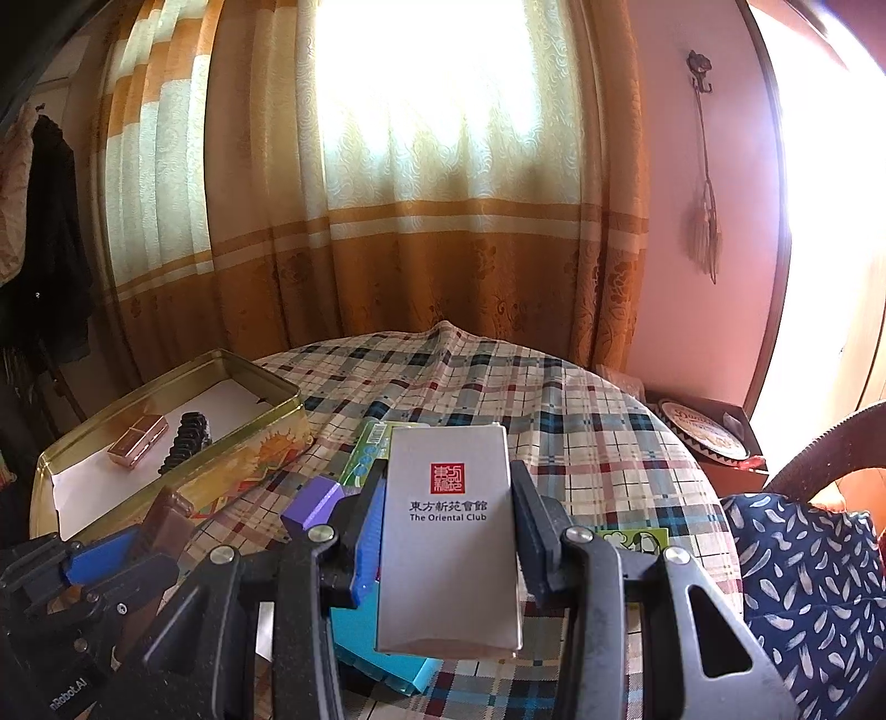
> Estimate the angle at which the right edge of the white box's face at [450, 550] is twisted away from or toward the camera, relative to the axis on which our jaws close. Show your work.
Normal (right, down, forward): [-0.08, -0.70, -0.71]
Line between the fingertips: [1.00, 0.00, -0.01]
Result: 4° toward
